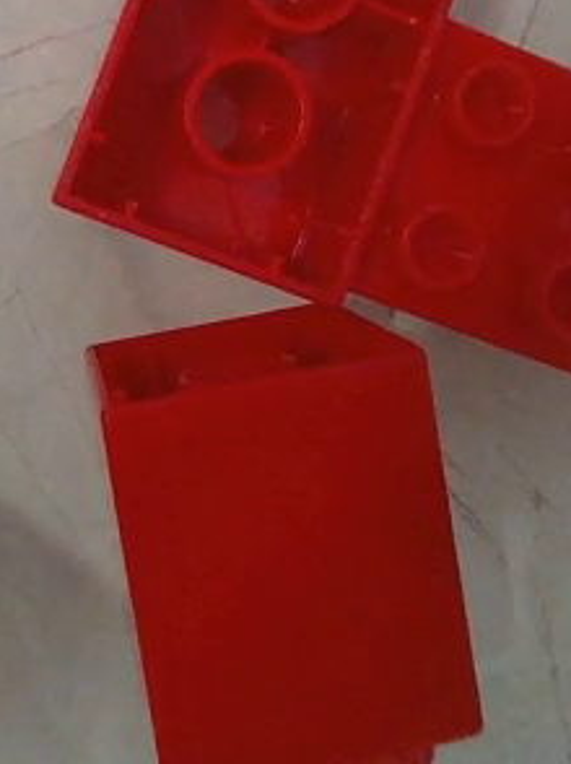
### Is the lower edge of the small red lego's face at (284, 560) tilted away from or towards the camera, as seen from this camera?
Away from the camera

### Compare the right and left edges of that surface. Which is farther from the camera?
The right edge

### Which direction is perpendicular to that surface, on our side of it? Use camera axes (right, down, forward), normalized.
x=0.27, y=0.18, z=-0.95

